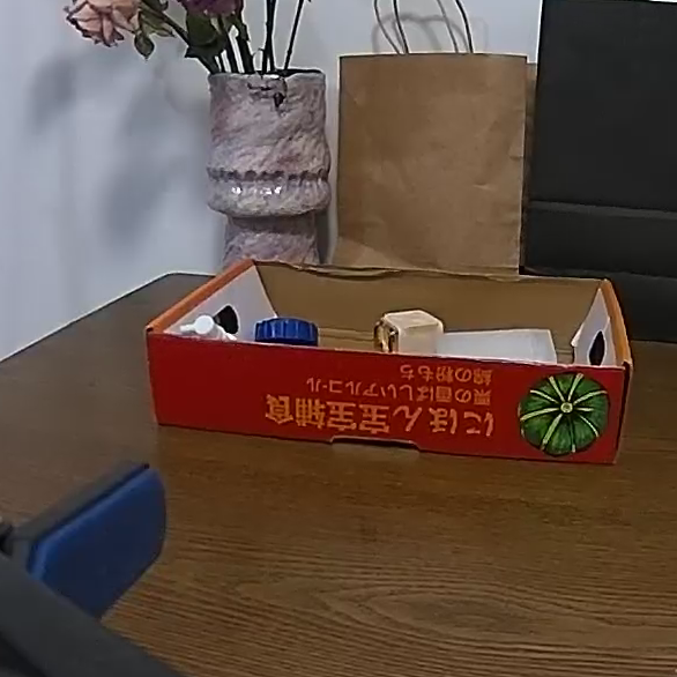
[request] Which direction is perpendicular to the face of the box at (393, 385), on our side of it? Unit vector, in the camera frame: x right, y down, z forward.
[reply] [-0.23, 0.36, -0.90]
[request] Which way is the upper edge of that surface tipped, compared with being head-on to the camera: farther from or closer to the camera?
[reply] Closer to the camera.
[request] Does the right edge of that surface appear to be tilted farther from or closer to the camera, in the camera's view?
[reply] Closer to the camera.
